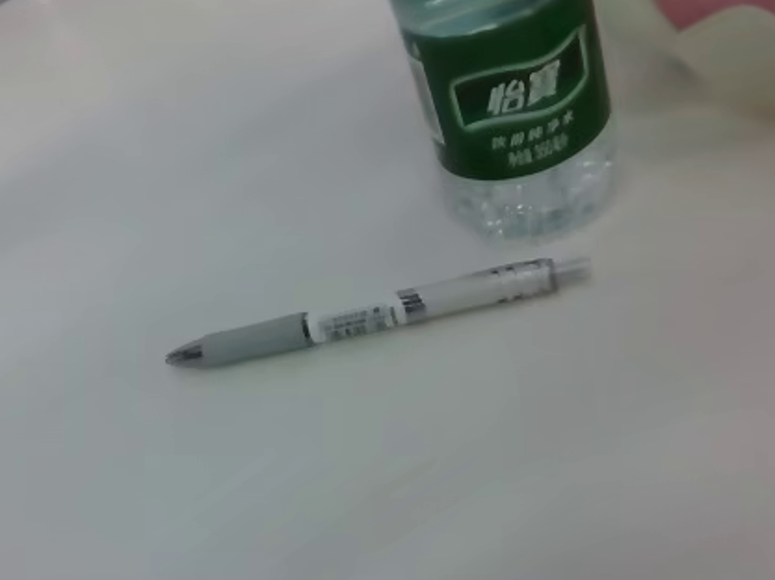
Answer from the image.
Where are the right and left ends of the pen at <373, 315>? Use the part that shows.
<590, 265> and <167, 363>
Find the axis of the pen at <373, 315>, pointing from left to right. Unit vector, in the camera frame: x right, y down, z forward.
(0.96, -0.22, -0.19)
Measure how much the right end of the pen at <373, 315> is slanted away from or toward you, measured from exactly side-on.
toward me by 12 degrees
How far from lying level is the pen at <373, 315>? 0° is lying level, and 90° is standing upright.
0 degrees
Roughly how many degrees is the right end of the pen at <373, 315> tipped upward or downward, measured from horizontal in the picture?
upward by 13 degrees
